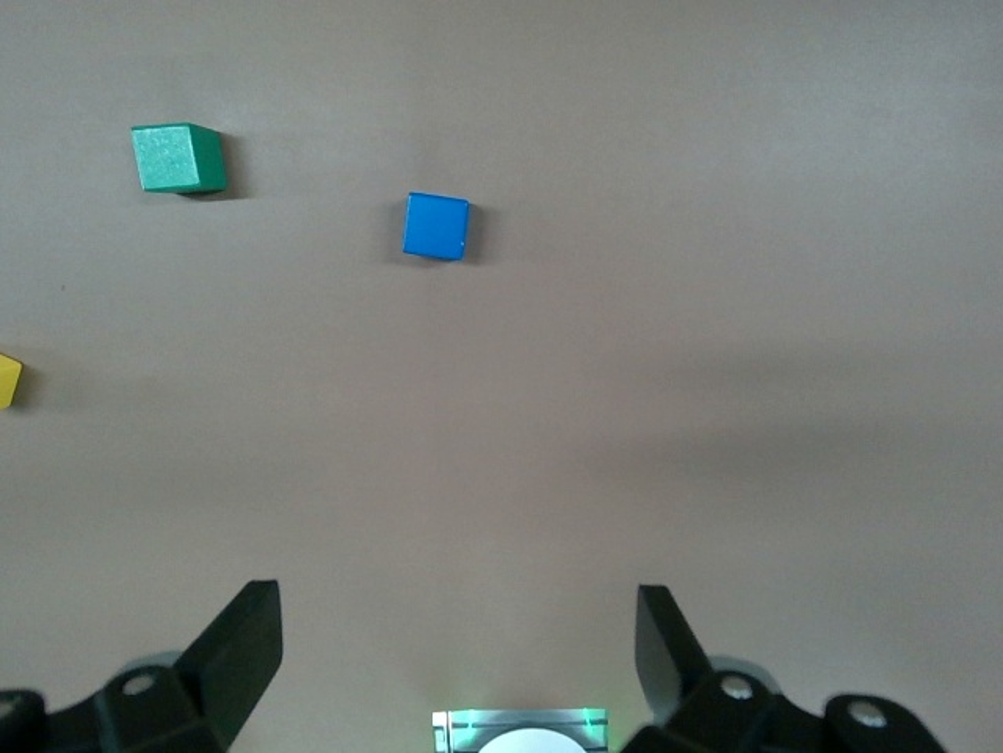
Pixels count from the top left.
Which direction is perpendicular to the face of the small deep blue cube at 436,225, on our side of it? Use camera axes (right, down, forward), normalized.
x=0.00, y=0.21, z=-0.98
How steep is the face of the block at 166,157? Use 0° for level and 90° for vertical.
1 deg
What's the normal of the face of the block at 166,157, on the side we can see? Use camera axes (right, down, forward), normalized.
x=0.01, y=0.23, z=-0.97
